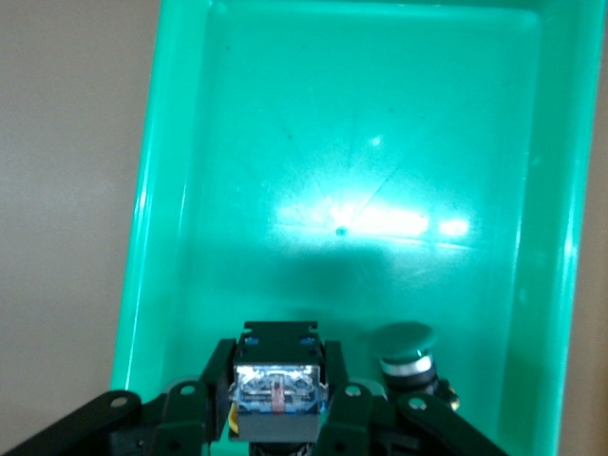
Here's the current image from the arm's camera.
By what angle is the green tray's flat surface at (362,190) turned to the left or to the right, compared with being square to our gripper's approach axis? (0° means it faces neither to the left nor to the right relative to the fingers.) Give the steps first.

Normal (right, down, forward): [-0.13, -0.04, -0.99]
Fingers: [0.00, -0.11, 0.99]
Result: 7° to the left

